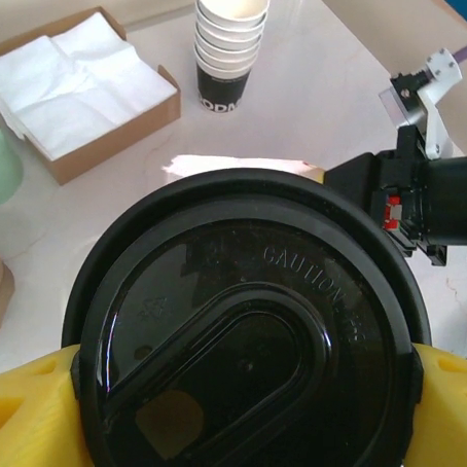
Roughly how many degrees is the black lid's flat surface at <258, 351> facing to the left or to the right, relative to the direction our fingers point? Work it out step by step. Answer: Normal (right, down, forward): (-0.01, -0.08, -1.00)
Fingers: (0.03, -0.46, 0.89)
Result: Right by 2 degrees.
